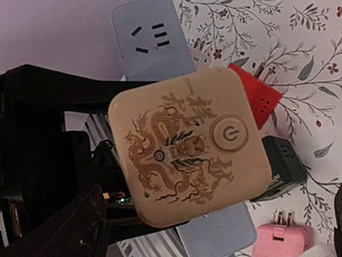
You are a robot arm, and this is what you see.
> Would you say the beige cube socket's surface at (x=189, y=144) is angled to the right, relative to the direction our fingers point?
yes
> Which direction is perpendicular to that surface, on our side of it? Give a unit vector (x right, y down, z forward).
[-0.02, -0.04, -1.00]
